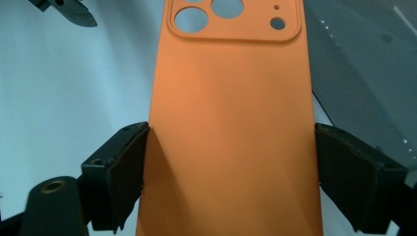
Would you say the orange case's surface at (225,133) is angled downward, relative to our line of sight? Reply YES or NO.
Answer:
NO
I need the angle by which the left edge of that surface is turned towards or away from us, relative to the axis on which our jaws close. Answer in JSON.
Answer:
{"direction": "away", "degrees": 2}
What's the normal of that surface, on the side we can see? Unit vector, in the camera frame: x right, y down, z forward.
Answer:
x=-0.03, y=-0.23, z=-0.97
